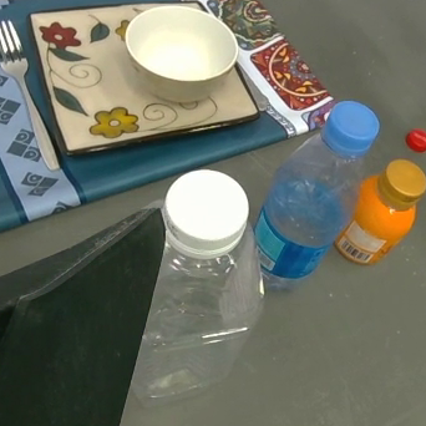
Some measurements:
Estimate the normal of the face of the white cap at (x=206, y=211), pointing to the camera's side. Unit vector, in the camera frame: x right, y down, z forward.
[0.12, -0.46, -0.88]
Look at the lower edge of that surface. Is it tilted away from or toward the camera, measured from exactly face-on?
Toward
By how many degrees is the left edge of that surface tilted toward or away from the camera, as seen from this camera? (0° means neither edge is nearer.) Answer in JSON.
{"direction": "toward", "degrees": 7}
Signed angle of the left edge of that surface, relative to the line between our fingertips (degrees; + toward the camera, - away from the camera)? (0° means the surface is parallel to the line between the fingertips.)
16
